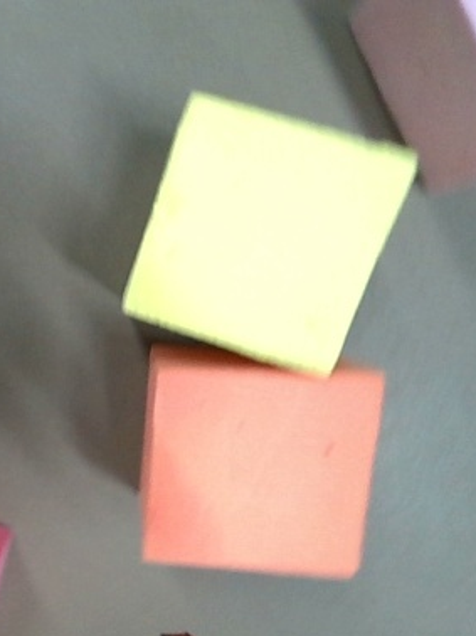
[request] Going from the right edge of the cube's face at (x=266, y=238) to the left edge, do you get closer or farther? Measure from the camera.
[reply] Closer.
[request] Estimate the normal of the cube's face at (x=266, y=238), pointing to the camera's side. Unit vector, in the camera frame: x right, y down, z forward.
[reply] x=0.15, y=0.06, z=-0.99
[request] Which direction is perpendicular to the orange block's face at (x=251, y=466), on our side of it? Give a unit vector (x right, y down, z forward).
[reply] x=0.15, y=0.06, z=-0.99
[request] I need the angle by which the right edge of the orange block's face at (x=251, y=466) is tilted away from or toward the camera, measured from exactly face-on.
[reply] 10° away from the camera.
